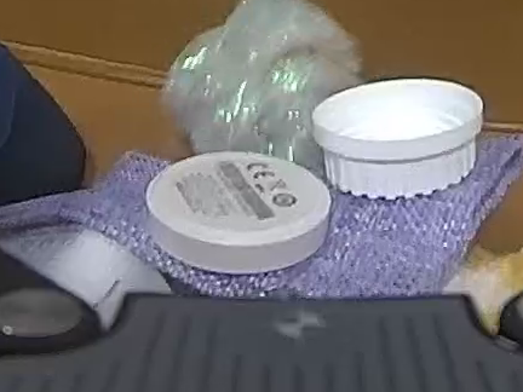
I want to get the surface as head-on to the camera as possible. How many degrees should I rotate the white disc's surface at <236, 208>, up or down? Turn it down by 46°.
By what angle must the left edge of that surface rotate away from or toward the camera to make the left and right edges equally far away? Turn it away from the camera by 1°.
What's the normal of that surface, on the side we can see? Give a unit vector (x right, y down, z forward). x=0.02, y=-0.72, z=-0.69
